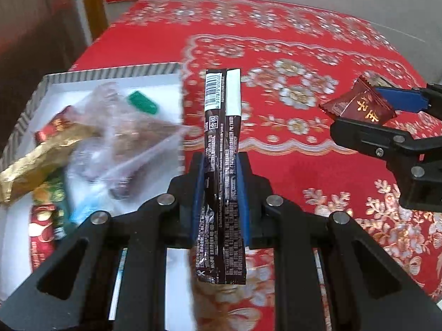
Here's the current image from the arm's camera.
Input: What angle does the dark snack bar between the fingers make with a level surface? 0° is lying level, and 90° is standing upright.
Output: 15 degrees
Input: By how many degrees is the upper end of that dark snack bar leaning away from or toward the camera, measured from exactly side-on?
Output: 15 degrees away
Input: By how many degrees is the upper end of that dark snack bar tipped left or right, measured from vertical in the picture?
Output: 1 degree right
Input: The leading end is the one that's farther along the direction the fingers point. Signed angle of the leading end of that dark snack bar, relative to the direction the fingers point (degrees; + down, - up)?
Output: -44
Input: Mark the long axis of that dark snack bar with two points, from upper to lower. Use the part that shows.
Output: (x=221, y=68) and (x=219, y=284)
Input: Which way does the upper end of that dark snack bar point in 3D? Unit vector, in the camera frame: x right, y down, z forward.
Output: [0.01, -0.97, 0.26]
